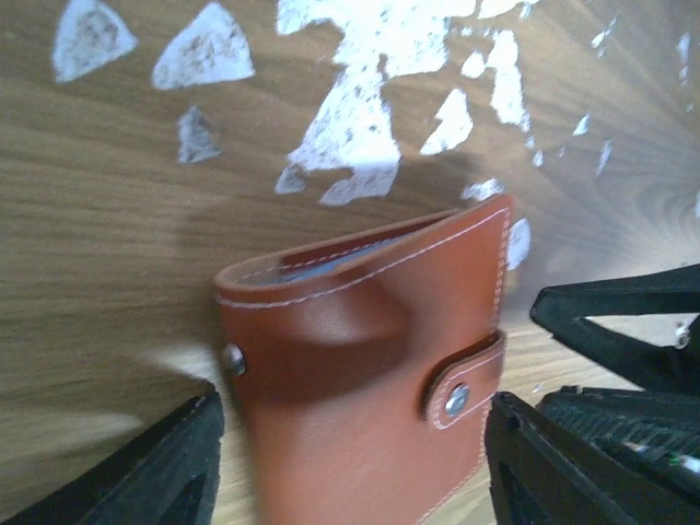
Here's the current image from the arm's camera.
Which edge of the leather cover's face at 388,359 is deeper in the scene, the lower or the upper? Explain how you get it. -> Normal (right, down, forward): x=0.59, y=0.32, z=-0.74
Result: The lower edge.
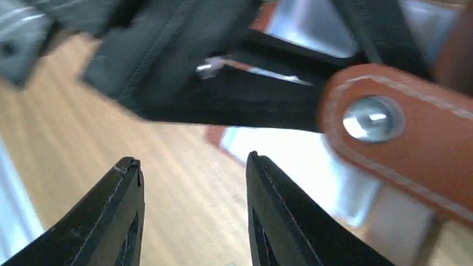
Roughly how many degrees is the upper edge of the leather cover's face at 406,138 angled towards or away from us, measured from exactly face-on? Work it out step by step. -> Normal (right, down, forward): x=-0.49, y=0.07, z=-0.87
Result: 5° towards us.
